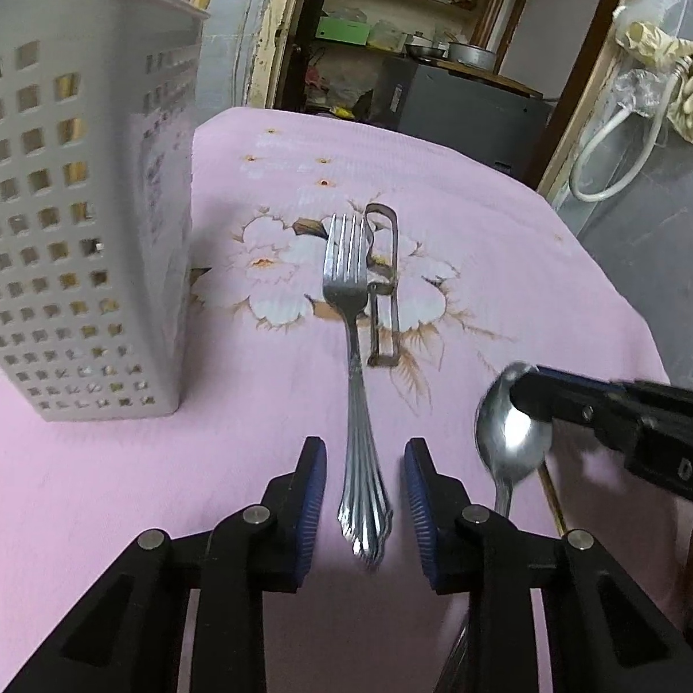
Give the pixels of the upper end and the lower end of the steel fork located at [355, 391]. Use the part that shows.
[341, 214] and [371, 566]
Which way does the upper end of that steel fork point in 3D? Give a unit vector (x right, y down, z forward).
(-0.05, -0.77, 0.64)
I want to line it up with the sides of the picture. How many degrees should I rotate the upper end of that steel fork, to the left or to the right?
Turn it right by 5 deg.
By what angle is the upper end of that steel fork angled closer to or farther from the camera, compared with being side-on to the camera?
Farther by 43 deg.
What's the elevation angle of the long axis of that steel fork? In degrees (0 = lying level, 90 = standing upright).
0 deg.
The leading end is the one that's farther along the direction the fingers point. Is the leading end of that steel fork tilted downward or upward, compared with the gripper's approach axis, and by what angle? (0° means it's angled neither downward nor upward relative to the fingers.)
Up by 37 deg.
